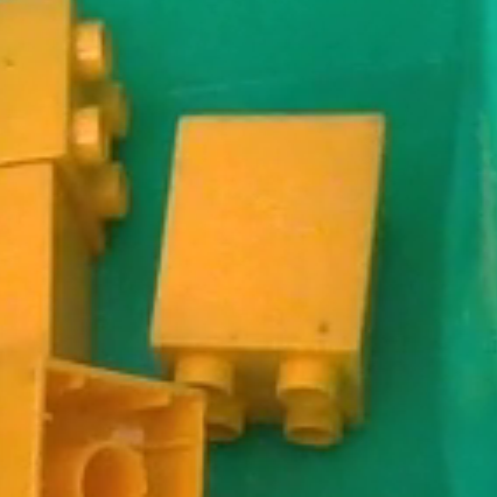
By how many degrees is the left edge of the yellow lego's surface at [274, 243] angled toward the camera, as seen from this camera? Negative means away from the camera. -5
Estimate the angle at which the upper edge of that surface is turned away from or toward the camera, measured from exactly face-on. 28° away
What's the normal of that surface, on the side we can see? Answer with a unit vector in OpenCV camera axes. (-0.10, -0.47, -0.88)
